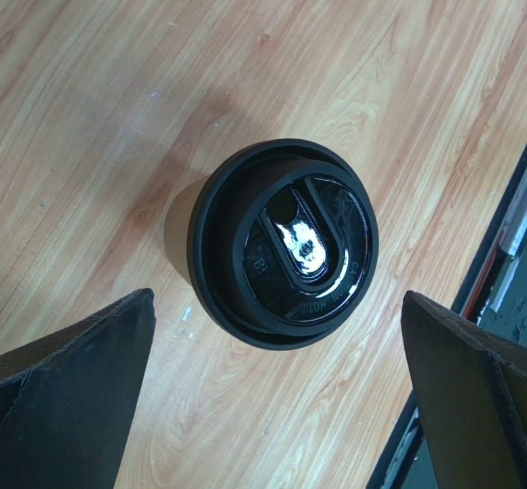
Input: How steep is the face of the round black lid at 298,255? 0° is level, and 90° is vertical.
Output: 0 degrees
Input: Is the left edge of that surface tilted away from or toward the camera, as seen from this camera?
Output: Toward
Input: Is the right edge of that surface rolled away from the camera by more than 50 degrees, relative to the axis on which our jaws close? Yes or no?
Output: No
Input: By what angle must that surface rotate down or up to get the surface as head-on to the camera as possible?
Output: Turn it 7 degrees up
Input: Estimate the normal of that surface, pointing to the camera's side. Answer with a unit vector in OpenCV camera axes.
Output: (0.45, 0.09, -0.89)
